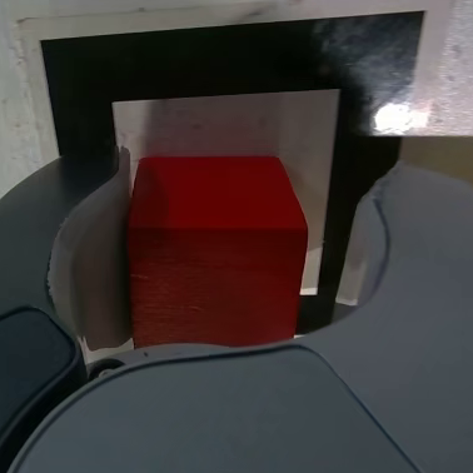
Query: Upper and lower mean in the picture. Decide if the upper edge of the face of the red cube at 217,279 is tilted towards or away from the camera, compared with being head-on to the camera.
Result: Towards
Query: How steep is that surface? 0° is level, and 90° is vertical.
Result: 8 degrees
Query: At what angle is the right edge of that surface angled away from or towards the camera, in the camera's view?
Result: Away by 4 degrees
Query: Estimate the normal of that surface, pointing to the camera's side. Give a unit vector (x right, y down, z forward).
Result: [0.09, 0.42, -0.90]
